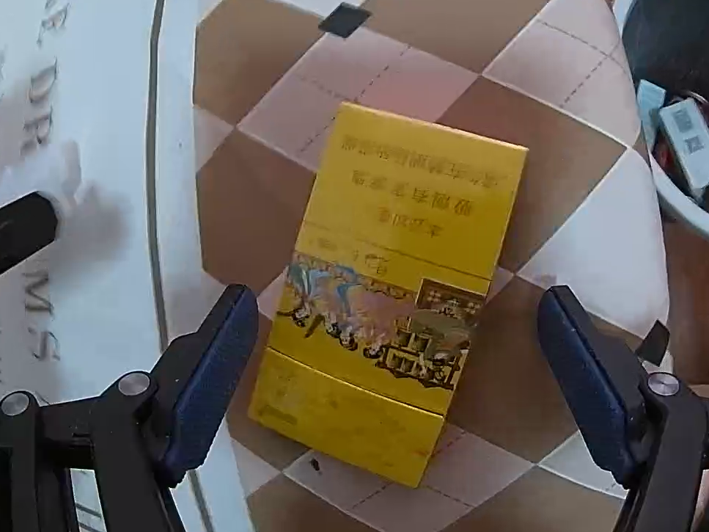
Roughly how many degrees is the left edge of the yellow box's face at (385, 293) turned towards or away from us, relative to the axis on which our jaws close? 12 degrees away from us.
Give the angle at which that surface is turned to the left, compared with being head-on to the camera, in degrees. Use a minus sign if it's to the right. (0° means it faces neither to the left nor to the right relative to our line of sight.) 14
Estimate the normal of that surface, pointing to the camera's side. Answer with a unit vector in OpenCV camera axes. [-0.30, 0.05, -0.95]
